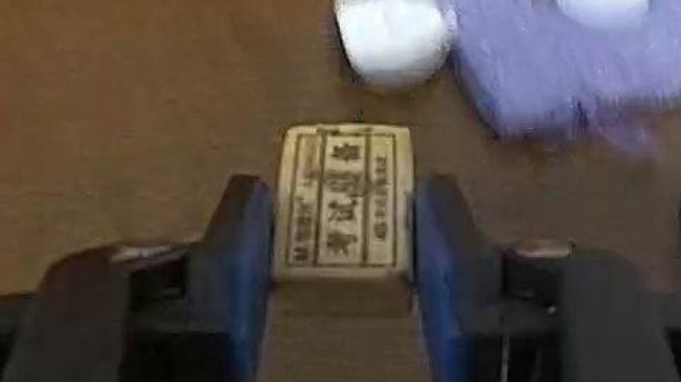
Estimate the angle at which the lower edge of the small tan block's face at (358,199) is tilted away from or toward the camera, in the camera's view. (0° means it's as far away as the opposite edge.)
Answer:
toward the camera by 37 degrees
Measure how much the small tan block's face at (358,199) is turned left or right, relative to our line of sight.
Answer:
left by 6 degrees
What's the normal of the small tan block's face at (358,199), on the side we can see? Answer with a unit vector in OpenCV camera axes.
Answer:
[-0.10, -0.60, -0.79]
